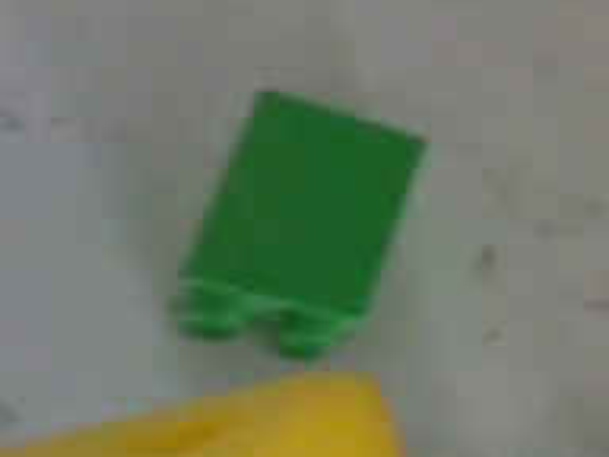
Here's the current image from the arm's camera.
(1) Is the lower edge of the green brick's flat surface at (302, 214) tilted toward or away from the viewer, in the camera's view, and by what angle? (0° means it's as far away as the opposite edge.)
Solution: 13° toward
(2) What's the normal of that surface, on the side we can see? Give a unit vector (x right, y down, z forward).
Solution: [0.12, -0.22, -0.97]
